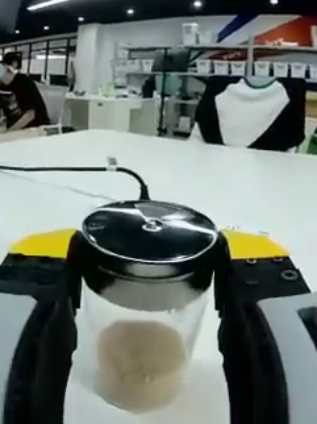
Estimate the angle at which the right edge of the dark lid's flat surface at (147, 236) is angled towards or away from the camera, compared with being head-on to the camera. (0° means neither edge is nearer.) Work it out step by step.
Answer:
Normal (right, down, forward): x=0.07, y=-0.86, z=-0.51
Result: away from the camera by 6 deg
